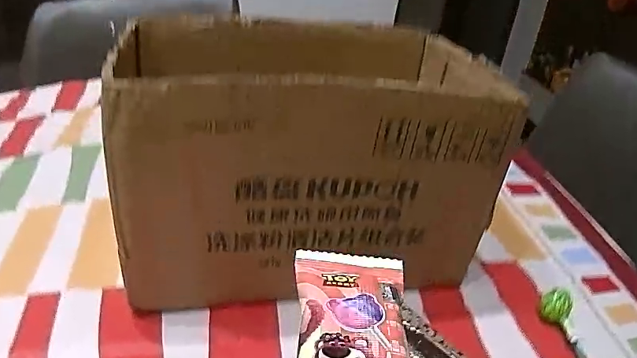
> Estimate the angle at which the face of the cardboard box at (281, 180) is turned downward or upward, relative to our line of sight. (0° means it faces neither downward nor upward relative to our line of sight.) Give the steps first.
Normal (right, down, forward): x=0.21, y=0.53, z=-0.82
Result: 33 deg downward
